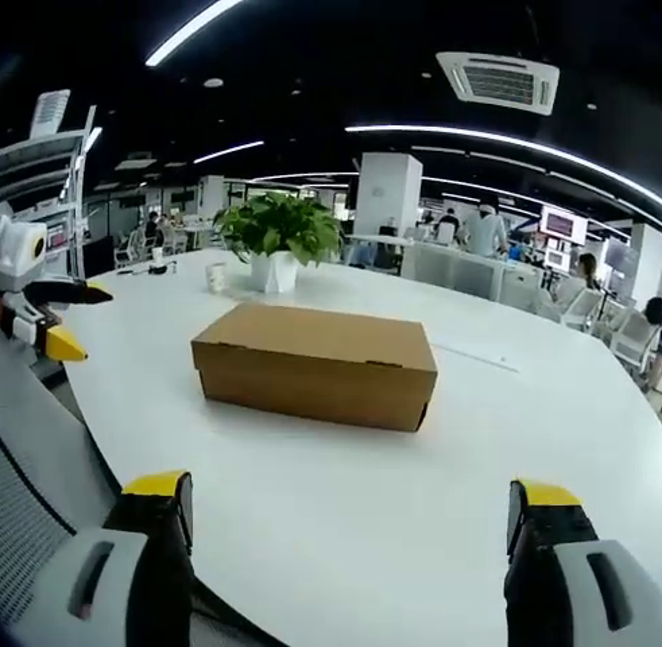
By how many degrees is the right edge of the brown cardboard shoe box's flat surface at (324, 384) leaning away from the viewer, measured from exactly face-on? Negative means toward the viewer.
-13
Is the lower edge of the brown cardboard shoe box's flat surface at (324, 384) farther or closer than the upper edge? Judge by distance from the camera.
farther
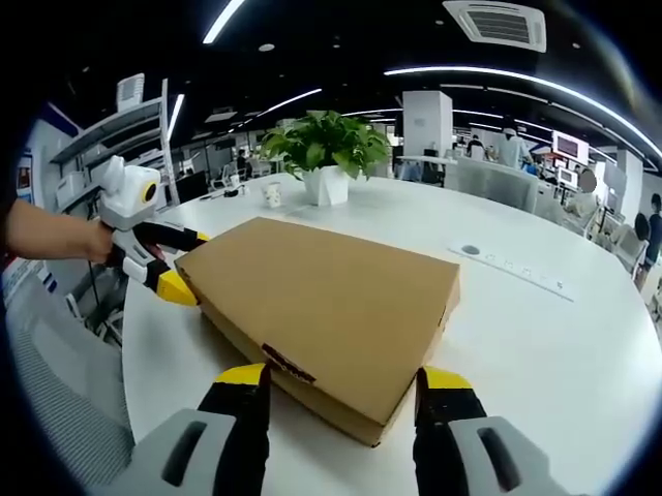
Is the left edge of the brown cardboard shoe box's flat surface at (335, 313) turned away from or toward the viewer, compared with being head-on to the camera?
away
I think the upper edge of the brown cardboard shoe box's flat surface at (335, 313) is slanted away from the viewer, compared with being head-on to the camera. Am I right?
yes
